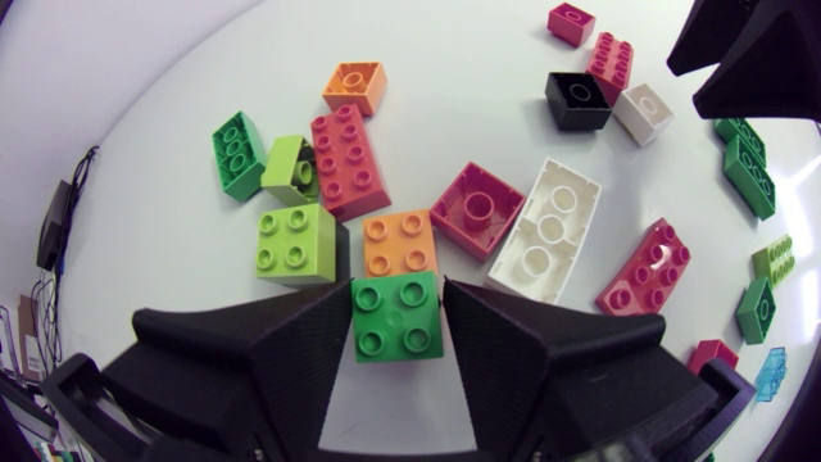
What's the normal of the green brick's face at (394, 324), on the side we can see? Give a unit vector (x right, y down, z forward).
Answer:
[-0.05, -0.20, -0.98]
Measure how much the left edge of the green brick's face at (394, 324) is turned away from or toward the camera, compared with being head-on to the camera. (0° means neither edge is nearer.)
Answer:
6 deg away.
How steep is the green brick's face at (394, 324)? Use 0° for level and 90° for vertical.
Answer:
10 deg.
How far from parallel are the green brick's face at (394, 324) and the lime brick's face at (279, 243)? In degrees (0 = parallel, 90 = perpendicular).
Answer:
7 deg.
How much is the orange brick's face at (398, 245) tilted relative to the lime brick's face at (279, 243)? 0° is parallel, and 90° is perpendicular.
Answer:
3 deg.
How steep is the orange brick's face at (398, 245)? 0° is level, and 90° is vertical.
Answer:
2 deg.
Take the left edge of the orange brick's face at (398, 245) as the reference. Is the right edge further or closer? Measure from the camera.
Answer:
Closer.
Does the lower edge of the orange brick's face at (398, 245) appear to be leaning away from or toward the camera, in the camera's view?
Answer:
Toward.
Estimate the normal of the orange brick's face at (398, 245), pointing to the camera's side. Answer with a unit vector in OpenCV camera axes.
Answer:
[-0.15, -0.32, -0.93]
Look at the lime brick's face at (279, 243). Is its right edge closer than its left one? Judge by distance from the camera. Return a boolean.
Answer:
True
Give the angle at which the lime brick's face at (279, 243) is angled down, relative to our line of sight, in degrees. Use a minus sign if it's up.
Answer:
-17
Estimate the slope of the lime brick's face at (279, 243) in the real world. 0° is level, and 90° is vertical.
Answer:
3 deg.
